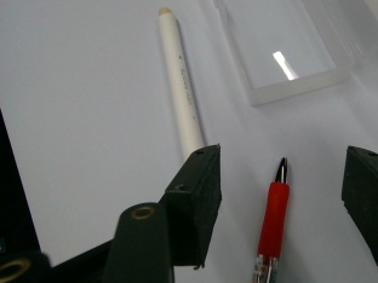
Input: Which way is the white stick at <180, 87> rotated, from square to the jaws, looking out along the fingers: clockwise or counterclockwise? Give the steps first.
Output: Ends: upper <164, 7>; lower <195, 157>
Axis, lower to upper (right, down, forward): [-0.17, -0.90, 0.41]
Fingers: [0.23, -0.30, 0.93]
Result: Counterclockwise.
